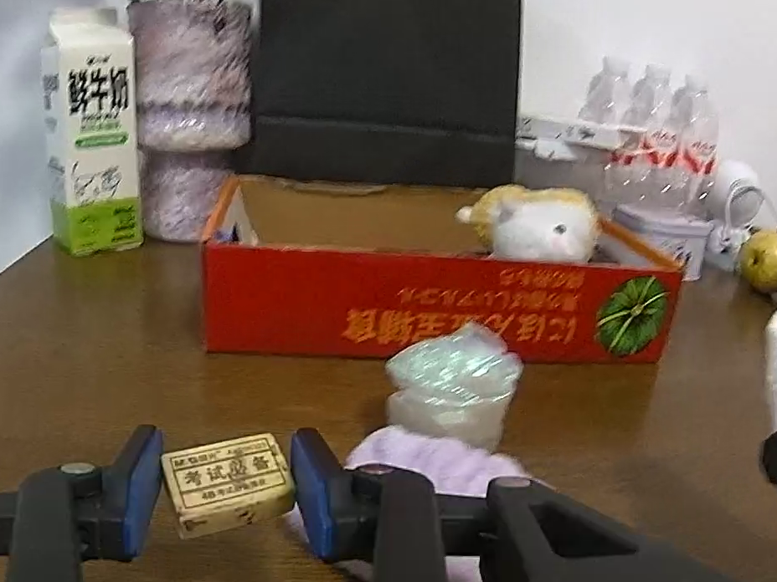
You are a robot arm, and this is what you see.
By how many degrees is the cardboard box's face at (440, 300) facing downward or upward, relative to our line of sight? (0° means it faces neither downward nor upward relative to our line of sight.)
Down by 25°
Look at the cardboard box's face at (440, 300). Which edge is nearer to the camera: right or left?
Left
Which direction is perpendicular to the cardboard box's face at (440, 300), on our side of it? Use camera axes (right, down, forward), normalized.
[0.15, 0.41, -0.90]
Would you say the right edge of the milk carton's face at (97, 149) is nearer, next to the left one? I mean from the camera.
No
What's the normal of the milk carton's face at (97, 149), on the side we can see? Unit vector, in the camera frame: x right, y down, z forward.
[0.68, 0.30, -0.67]
